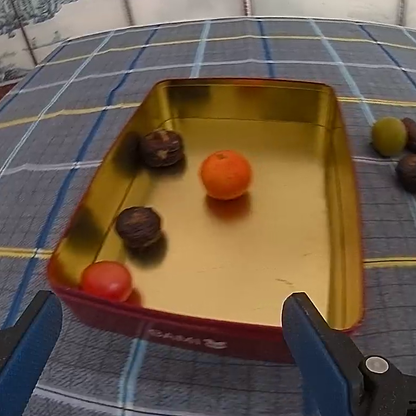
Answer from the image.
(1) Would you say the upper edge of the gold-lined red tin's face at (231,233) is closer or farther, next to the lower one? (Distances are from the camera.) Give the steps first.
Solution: Normal (right, down, forward): (-0.09, -0.66, -0.75)
Result: Farther.
